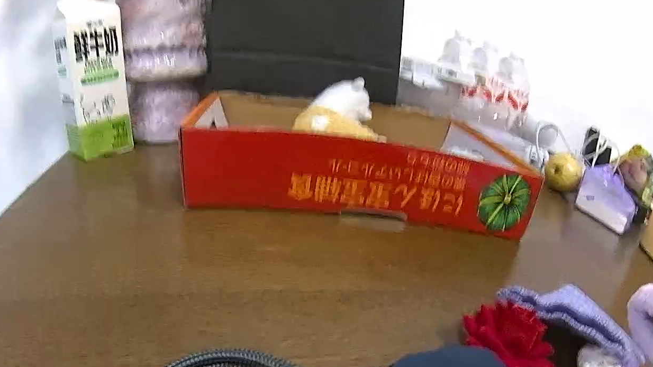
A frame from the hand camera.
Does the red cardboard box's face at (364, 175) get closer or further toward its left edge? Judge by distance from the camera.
Closer.
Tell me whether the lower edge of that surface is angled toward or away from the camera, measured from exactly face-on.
Away from the camera.
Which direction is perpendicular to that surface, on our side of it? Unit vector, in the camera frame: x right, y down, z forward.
x=0.12, y=0.38, z=-0.92
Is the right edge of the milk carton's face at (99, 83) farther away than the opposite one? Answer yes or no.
Yes.
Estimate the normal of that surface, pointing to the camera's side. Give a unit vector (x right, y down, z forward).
x=0.76, y=0.29, z=-0.58
